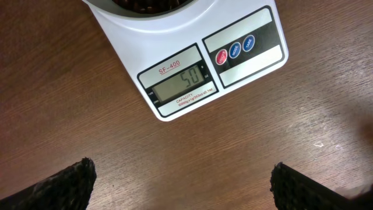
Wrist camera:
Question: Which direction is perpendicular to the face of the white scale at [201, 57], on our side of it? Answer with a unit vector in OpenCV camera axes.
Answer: x=0.03, y=0.36, z=-0.93

